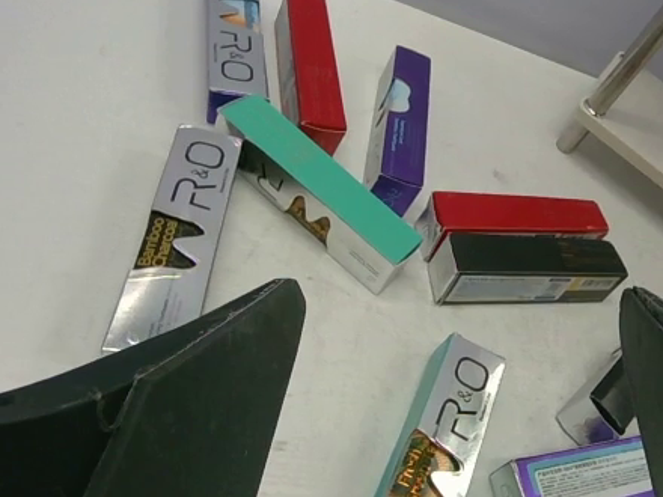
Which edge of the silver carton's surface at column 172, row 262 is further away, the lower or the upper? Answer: Upper
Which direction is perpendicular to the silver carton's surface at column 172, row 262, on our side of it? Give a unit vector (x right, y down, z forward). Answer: [0.25, -0.50, -0.83]
